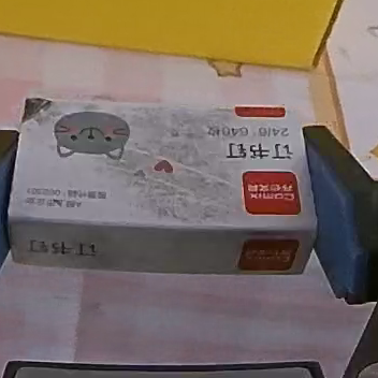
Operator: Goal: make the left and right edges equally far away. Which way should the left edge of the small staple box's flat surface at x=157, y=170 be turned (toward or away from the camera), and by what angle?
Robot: turn it 5 degrees away from the camera
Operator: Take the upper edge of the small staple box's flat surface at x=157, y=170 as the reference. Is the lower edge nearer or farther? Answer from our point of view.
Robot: nearer
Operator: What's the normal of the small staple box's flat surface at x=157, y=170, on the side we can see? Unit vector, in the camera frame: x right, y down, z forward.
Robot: x=0.09, y=-0.66, z=-0.75
